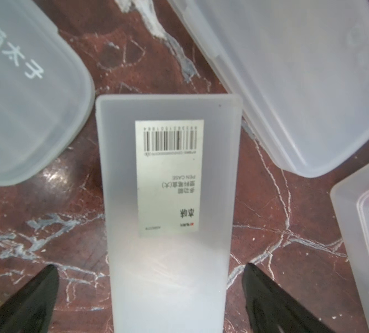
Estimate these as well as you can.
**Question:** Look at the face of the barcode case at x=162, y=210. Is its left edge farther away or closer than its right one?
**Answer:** Closer

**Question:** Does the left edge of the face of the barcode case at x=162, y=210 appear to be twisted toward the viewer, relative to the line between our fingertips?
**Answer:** Yes

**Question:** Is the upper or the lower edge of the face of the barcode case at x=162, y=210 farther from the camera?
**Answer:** Lower

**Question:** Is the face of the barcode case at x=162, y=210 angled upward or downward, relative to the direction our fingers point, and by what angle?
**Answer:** Up by 12°

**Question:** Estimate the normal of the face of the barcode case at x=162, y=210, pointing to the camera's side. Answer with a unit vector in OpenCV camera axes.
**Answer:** (0.33, 0.25, -0.91)

